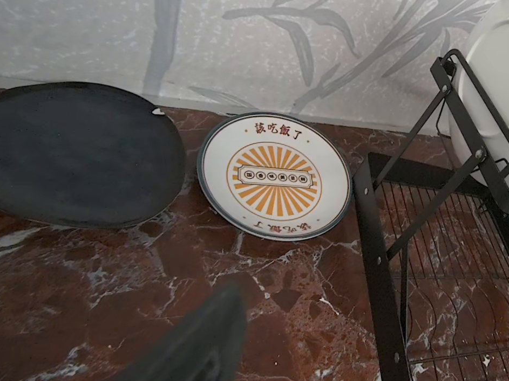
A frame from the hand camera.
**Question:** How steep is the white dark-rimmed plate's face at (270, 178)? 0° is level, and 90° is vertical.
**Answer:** 1 degree

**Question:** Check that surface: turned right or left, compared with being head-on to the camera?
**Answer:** Right

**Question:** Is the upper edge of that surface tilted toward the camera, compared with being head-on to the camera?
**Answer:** No

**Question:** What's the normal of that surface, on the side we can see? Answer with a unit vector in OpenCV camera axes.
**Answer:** x=0.26, y=-0.59, z=-0.76

